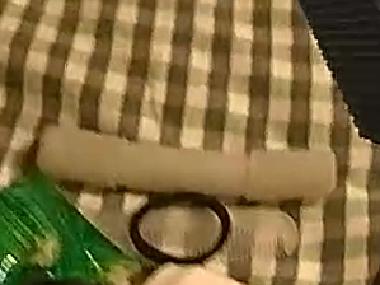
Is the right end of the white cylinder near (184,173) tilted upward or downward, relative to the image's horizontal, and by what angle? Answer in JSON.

{"direction": "down", "degrees": 5}

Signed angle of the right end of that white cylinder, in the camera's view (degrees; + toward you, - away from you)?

3

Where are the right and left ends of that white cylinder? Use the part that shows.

(335,180) and (35,152)

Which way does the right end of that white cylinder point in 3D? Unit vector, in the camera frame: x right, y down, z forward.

[0.99, 0.13, -0.04]

